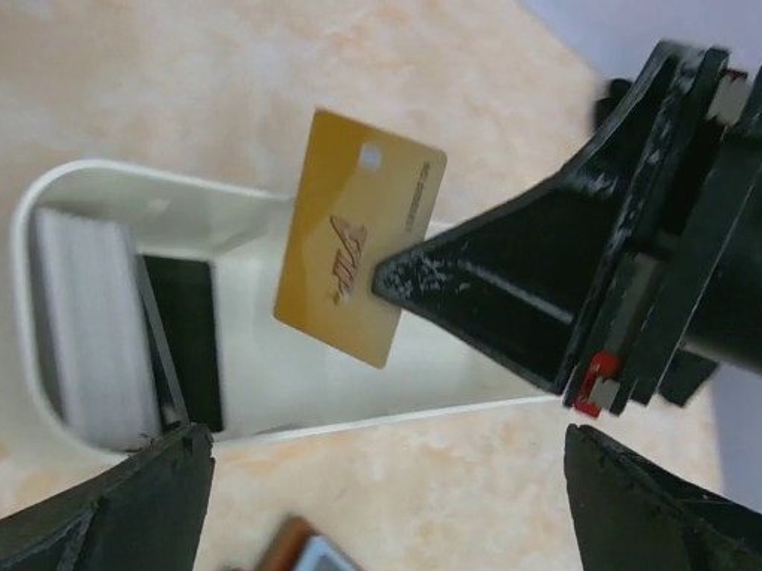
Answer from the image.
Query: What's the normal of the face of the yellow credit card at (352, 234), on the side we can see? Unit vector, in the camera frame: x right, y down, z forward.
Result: [-0.40, 0.17, -0.90]
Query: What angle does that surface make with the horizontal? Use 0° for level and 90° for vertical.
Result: 73°
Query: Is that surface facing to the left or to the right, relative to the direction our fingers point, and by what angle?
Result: to the left by 27°
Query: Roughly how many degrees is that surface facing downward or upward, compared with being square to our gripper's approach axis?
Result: upward by 33°
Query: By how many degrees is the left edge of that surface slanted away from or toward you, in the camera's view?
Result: away from me by 26°
